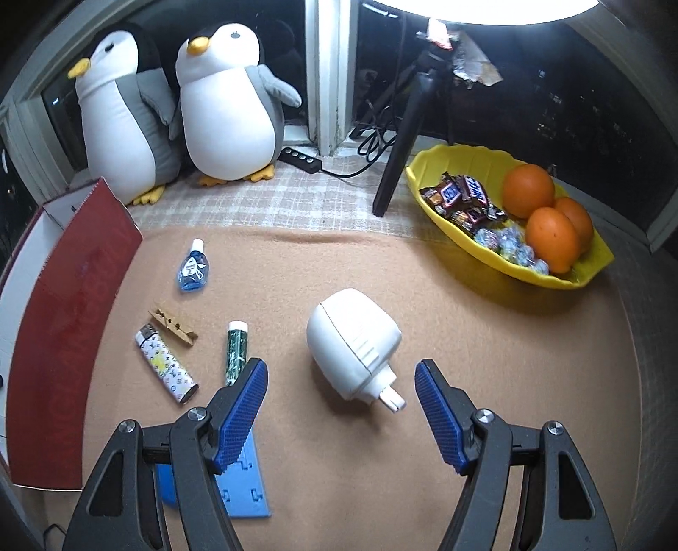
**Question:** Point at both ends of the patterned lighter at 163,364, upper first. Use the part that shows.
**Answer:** 140,327 and 190,398

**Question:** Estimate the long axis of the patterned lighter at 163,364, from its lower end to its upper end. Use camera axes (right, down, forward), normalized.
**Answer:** x=-0.79, y=-0.52, z=0.32

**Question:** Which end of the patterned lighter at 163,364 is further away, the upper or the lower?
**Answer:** Upper

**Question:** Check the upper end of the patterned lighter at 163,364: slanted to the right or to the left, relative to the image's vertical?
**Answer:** Left

